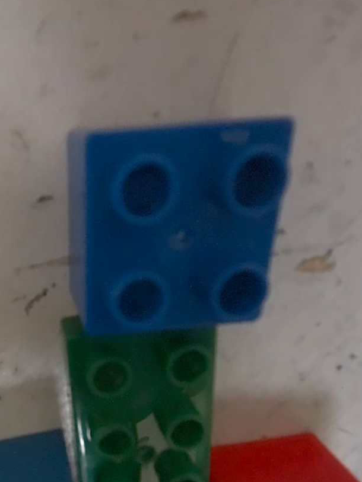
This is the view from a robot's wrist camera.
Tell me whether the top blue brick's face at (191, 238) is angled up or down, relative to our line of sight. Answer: down
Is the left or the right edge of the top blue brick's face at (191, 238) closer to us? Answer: the left edge
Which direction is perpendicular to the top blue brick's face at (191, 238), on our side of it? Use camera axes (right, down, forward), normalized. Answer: [0.33, 0.24, -0.91]
